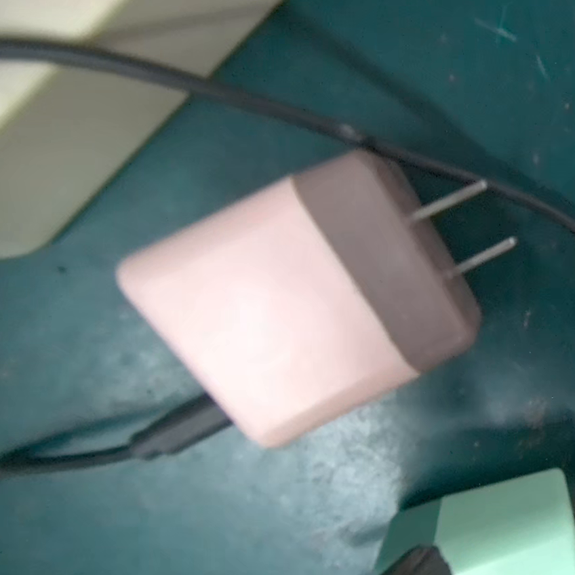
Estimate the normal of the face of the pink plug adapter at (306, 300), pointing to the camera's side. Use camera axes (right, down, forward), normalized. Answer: x=-0.40, y=0.16, z=-0.90
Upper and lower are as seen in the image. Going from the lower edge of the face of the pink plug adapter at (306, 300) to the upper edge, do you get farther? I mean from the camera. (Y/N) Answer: N
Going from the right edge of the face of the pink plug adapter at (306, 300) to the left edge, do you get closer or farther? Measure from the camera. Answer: farther
